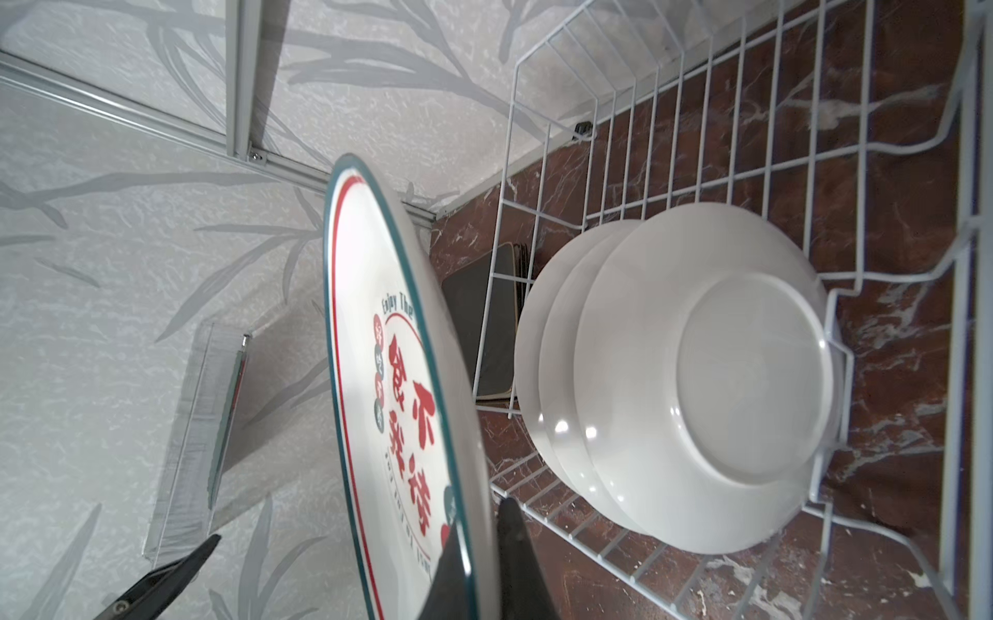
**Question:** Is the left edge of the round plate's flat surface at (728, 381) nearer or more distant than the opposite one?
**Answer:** nearer

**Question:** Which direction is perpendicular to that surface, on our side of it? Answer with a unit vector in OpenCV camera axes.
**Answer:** (0.28, -0.09, -0.96)

